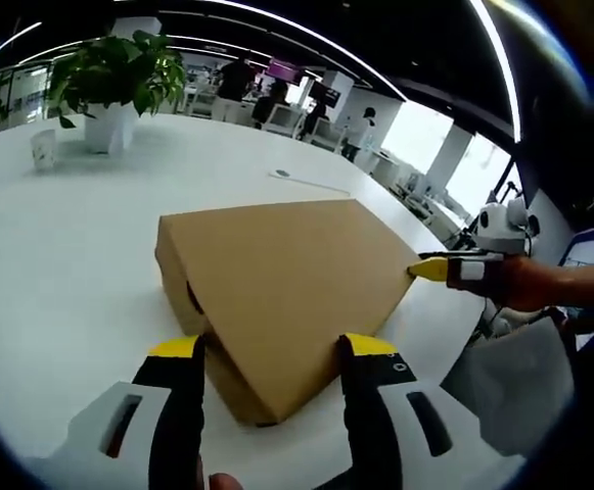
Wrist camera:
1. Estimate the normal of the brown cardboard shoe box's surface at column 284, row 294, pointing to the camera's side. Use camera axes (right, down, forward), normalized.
[0.40, -0.69, -0.60]
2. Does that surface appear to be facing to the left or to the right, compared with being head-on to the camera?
right
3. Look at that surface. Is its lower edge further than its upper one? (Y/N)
N
